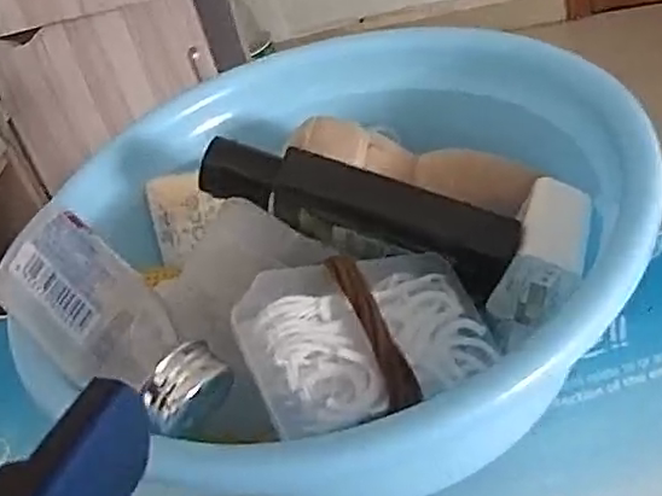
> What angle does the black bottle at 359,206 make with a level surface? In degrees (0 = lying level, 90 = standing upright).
16°
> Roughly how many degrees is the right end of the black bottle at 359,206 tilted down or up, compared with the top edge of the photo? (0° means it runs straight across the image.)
down by 16°
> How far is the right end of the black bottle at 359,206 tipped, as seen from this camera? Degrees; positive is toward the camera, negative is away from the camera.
16
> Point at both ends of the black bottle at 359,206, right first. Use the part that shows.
518,251 and 202,160
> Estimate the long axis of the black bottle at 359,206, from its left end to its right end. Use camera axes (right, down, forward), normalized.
x=0.92, y=0.28, z=-0.28
